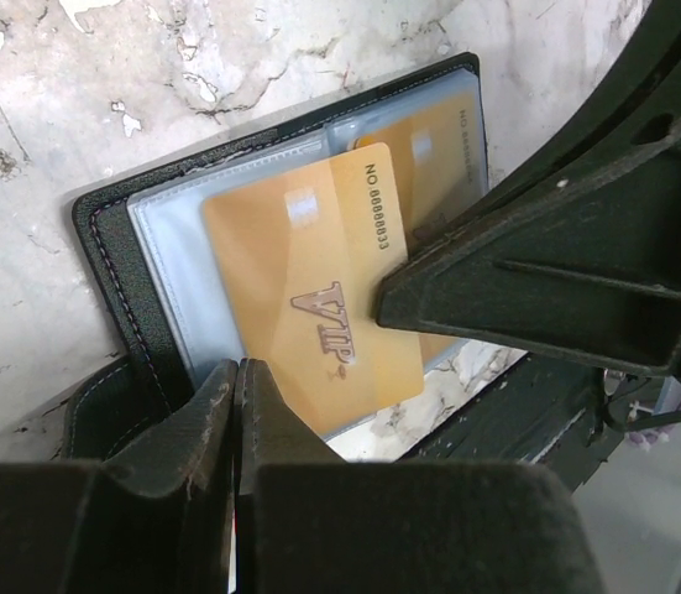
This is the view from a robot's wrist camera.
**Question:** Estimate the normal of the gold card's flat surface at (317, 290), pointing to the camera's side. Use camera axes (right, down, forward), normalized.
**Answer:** x=0.54, y=0.24, z=-0.81

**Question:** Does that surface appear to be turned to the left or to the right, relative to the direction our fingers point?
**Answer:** to the right

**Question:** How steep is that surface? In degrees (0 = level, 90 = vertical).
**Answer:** 13°

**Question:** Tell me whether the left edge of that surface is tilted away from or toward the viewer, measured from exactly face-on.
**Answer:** toward the viewer

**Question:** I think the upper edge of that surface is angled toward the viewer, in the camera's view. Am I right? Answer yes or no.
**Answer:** yes

